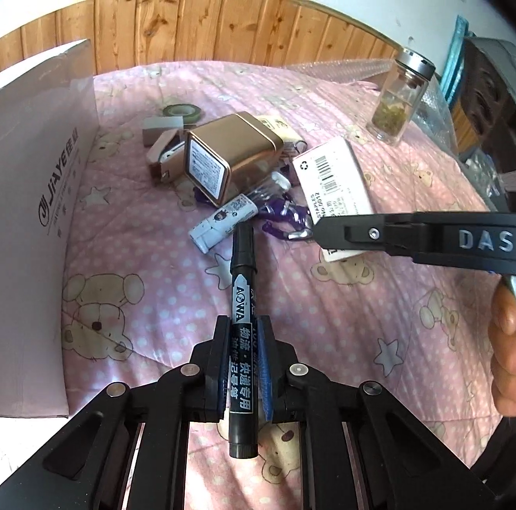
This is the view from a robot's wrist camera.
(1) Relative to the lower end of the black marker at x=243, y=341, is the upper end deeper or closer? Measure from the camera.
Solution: deeper
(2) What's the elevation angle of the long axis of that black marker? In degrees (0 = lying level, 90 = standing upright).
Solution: 2 deg
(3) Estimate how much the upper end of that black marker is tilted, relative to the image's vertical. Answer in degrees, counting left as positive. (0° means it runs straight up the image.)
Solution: 0
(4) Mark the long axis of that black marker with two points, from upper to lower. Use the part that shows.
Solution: x=243, y=221 and x=242, y=458
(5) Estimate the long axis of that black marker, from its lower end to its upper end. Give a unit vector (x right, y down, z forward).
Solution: x=-0.03, y=-0.82, z=0.56
